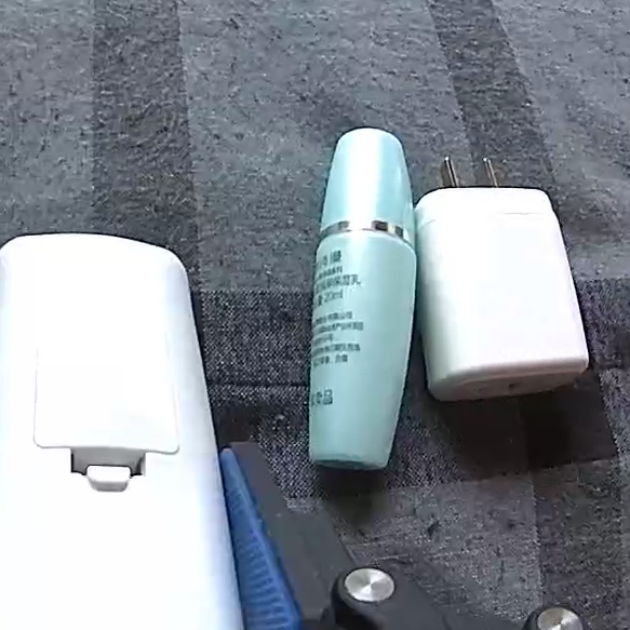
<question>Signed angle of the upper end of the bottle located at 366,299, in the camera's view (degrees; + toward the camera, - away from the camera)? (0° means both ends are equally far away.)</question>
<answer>-22</answer>
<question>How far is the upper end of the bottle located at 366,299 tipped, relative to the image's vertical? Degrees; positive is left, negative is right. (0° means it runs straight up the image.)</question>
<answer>-3</answer>
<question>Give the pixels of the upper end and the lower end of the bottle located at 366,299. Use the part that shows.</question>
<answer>368,127 and 352,470</answer>
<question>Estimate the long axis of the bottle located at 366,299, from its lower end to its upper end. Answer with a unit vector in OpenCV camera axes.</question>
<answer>(0.08, -0.94, 0.32)</answer>
